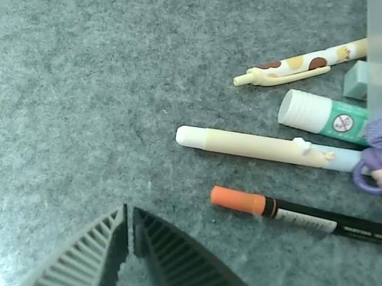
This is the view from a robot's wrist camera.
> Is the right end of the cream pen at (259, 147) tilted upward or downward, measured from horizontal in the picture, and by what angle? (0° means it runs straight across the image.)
9° down
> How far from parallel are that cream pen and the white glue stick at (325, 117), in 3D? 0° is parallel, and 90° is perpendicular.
10°
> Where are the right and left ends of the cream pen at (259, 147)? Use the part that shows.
(359, 163) and (176, 134)
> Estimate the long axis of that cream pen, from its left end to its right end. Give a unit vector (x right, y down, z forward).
x=0.99, y=0.16, z=0.05
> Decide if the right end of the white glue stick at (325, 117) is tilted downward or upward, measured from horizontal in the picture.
down
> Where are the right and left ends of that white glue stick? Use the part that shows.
(373, 132) and (281, 104)
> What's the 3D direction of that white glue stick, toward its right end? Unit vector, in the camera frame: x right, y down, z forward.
x=0.95, y=0.31, z=-0.03
